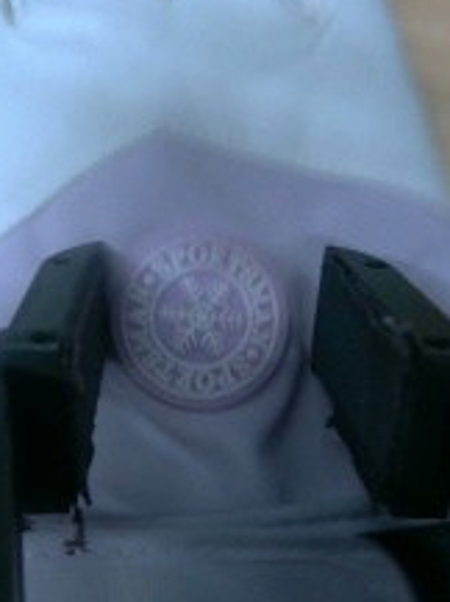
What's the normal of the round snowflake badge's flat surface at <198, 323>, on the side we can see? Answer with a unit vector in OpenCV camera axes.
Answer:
(0.07, -0.13, -0.99)
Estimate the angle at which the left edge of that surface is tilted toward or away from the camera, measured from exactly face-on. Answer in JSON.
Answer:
{"direction": "toward", "degrees": 1}
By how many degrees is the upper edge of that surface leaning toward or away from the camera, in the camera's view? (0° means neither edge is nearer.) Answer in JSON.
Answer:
{"direction": "away", "degrees": 5}
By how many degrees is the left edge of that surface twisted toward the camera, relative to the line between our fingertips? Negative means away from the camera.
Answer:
-3
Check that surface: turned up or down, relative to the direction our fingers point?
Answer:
up
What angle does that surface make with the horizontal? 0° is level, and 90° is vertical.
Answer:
6 degrees
